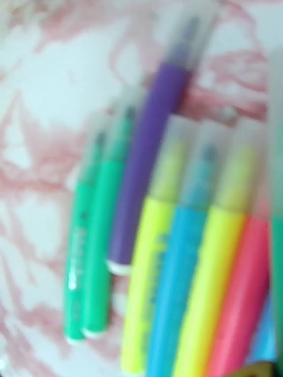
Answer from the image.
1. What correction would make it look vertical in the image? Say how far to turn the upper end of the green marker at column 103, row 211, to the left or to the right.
Turn it 9 degrees left
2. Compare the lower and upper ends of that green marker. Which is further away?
Lower
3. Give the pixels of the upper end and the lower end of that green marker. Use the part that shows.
column 134, row 87 and column 93, row 337
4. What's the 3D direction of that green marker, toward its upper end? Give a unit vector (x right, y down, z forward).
x=0.22, y=-0.96, z=-0.16
